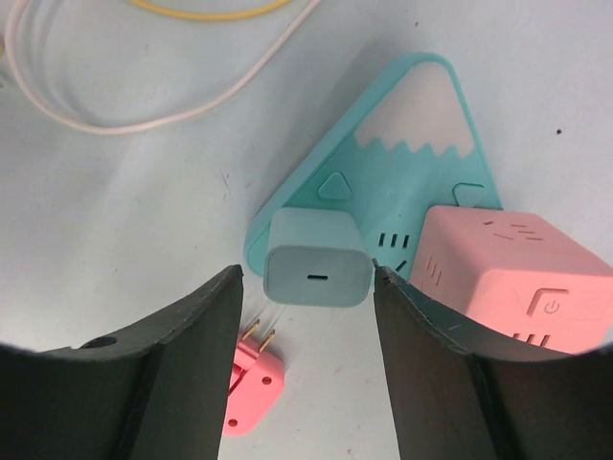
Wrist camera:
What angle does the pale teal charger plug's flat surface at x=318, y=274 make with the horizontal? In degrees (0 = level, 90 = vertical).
8°
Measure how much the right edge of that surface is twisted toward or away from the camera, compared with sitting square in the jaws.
away by 1°
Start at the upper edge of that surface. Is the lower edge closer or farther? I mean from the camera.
farther
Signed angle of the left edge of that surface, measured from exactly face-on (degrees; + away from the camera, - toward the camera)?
-2
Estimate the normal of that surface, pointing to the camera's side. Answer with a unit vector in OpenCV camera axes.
[0.00, 0.32, -0.95]
